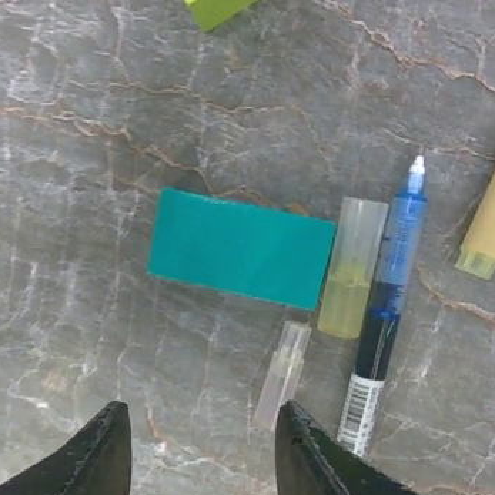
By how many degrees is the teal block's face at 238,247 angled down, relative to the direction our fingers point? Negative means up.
-38
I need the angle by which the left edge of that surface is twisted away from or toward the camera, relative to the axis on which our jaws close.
away by 9 deg
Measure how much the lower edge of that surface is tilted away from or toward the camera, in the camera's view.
away by 4 deg
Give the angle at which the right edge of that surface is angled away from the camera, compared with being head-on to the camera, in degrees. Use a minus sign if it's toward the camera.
-7
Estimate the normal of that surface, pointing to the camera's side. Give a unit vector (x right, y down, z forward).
x=-0.10, y=0.08, z=-0.99
